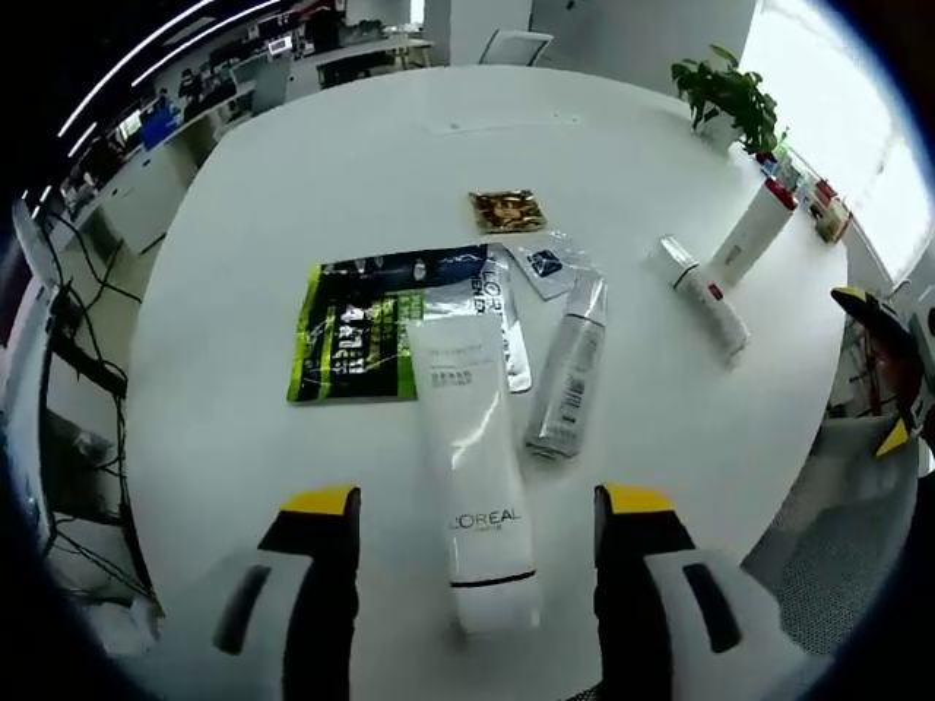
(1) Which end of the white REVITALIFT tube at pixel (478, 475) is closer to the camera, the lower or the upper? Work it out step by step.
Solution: Ends: upper (453, 315); lower (506, 631)
Axis, lower to upper (right, down, forward): x=-0.14, y=-0.83, z=0.54
Result: Lower
